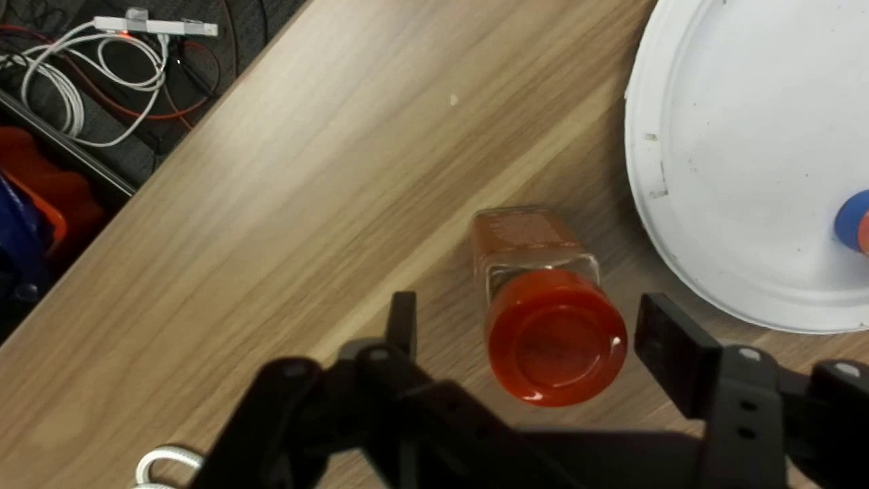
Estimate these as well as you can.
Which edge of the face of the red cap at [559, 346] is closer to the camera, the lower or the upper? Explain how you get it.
Normal (right, down, forward): [-0.02, 0.32, -0.95]
Result: Upper.

